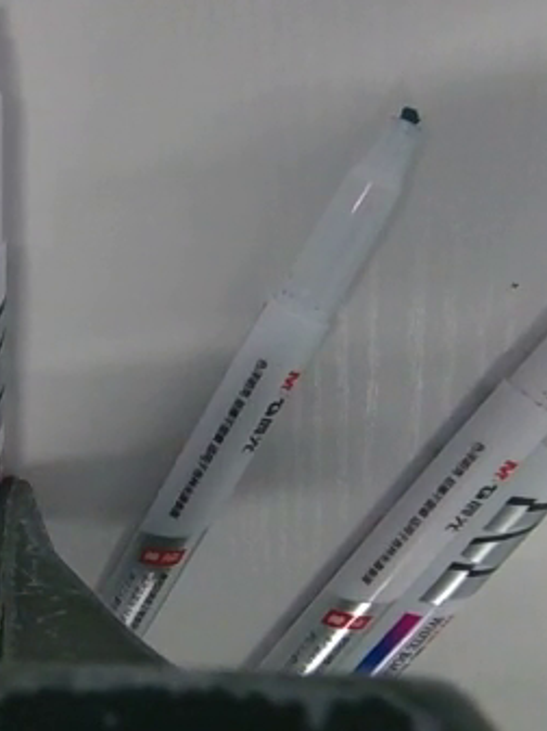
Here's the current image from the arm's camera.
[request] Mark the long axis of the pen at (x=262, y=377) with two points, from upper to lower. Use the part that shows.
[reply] (x=419, y=112) and (x=118, y=619)
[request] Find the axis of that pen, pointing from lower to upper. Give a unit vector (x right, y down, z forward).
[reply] x=0.48, y=-0.85, z=-0.21
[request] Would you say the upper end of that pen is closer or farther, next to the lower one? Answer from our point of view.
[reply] Closer.
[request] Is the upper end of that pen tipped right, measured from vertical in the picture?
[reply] Yep.
